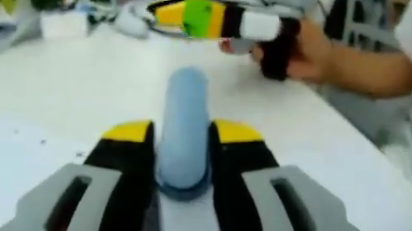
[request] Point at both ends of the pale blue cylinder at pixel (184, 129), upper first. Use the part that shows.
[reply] (187, 66) and (181, 190)
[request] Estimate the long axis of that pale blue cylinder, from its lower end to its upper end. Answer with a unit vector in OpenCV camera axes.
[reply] [0.00, -0.95, 0.30]
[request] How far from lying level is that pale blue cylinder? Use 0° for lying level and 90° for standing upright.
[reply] 34°
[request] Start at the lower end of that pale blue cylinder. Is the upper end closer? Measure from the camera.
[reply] No
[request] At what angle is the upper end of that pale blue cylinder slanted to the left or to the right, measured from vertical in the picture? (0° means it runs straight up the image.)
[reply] Right by 3°
